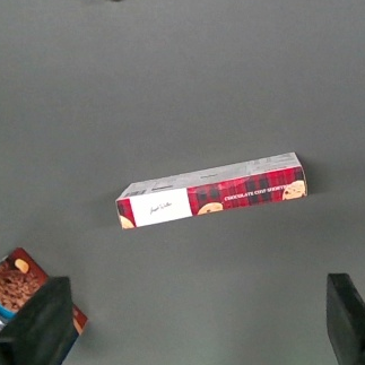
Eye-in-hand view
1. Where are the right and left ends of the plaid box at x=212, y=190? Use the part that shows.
x=303, y=171 and x=118, y=210
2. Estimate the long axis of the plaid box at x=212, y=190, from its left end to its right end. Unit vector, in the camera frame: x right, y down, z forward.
[0.97, -0.20, -0.13]
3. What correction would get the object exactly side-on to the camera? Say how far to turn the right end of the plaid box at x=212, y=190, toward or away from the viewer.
Turn it 4° away from the viewer.
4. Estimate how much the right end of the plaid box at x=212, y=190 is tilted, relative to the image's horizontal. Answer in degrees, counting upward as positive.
12
